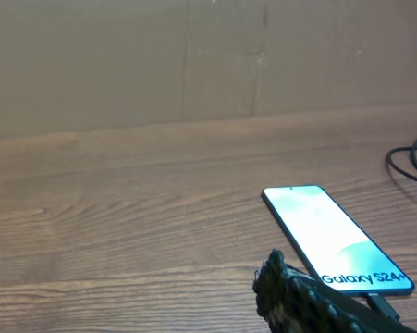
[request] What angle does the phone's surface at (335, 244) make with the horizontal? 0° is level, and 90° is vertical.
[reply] 1 degree
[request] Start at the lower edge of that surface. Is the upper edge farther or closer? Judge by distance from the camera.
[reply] farther
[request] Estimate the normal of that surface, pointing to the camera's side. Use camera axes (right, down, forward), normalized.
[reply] x=0.05, y=-0.86, z=-0.51
